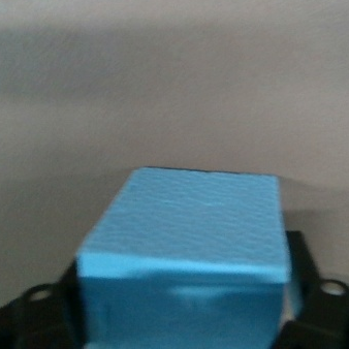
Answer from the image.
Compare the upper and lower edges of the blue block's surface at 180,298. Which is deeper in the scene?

lower

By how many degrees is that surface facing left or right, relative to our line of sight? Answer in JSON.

{"direction": "left", "degrees": 7}

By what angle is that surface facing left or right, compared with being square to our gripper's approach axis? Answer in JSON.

{"direction": "left", "degrees": 1}

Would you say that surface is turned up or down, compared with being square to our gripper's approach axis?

down

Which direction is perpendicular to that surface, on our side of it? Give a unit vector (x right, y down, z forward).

x=-0.11, y=0.49, z=-0.87

